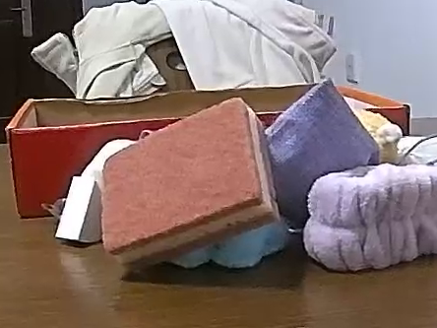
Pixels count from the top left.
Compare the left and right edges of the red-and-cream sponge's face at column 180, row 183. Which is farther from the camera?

left

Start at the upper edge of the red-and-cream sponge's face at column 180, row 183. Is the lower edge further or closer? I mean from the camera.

closer

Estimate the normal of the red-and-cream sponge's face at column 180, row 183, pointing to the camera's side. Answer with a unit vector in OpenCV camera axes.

[-0.44, -0.46, -0.77]

